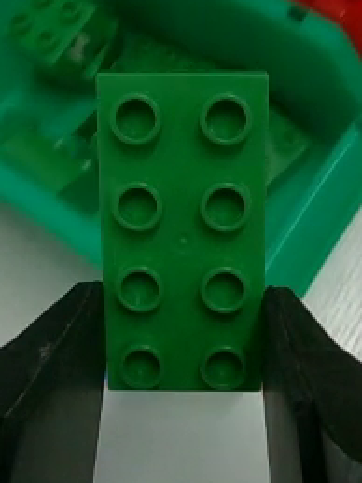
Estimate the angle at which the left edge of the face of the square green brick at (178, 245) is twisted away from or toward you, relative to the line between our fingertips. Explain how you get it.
Normal (right, down, forward): x=-0.04, y=0.17, z=-0.98
Line between the fingertips: x=1.00, y=-0.01, z=-0.05
Result: 0 degrees
